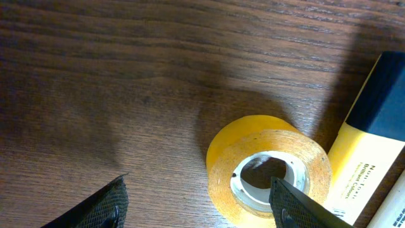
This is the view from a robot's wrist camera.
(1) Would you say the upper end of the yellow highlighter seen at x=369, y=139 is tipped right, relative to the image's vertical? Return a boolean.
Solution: True
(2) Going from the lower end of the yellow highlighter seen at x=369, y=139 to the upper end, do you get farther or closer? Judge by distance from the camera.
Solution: Closer
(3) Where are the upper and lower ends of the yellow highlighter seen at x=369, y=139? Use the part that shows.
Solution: x=401, y=52 and x=341, y=219
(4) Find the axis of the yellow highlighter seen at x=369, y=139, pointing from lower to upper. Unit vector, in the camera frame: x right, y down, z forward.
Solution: x=0.12, y=-0.96, z=-0.26
